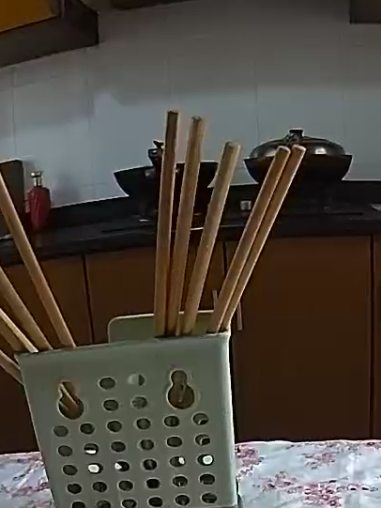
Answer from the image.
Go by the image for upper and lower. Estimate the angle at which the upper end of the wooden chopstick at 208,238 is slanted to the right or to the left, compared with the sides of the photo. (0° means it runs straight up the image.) Right by 15°.
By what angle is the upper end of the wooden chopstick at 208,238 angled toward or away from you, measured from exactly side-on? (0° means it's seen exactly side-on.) Toward by 27°.
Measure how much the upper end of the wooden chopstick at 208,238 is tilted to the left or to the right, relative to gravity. Right by 17°.
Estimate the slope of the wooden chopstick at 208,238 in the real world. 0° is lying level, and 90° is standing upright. 62°.
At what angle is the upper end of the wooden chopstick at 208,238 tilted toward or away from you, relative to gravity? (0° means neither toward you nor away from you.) Toward by 23°.
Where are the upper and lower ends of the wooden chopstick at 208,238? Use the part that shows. 235,142 and 184,335
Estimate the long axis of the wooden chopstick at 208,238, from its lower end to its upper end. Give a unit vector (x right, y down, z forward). [0.20, -0.86, -0.47]
